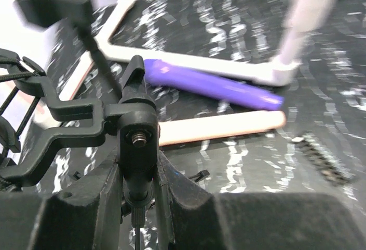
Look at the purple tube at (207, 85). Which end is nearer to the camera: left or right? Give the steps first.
Ends: right (281, 106); left (142, 67)
Axis, left to right (right, down, forward): x=0.92, y=0.34, z=-0.21
Result: The right end.
